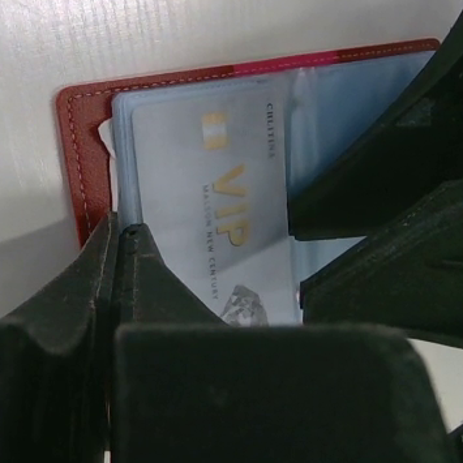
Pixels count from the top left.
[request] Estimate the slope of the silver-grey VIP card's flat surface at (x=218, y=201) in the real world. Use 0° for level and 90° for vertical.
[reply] 3 deg
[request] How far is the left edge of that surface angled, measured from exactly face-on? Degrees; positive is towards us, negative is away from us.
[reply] 32
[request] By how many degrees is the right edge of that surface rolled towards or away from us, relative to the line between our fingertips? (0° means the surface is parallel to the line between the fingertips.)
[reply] 24 deg away from us
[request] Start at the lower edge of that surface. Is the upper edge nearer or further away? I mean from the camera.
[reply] Nearer
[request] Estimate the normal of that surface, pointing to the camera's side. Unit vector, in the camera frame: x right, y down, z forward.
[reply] (0.54, 0.20, -0.82)
